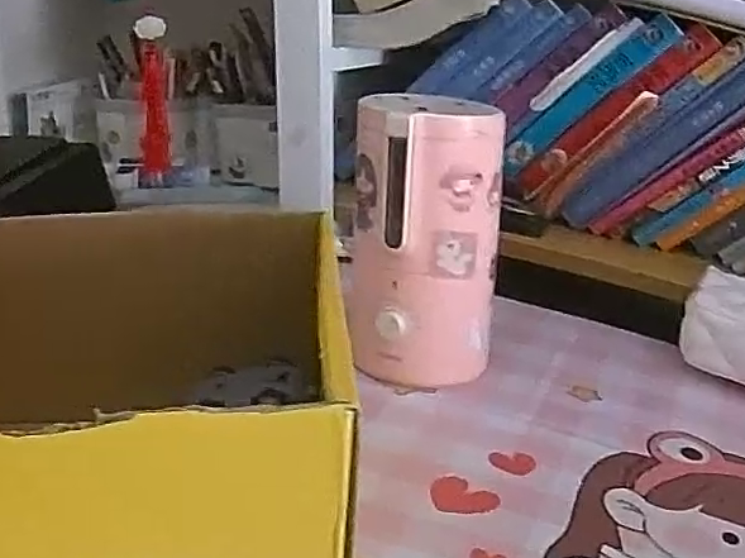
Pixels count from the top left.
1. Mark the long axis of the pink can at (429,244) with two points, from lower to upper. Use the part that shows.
(414,392) and (440,97)
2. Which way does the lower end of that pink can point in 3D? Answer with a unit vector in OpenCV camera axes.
x=-0.08, y=0.94, z=0.33
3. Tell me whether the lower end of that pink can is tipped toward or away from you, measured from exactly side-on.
Away from me.
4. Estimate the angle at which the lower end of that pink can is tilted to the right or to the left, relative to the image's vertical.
To the left by 5 degrees.
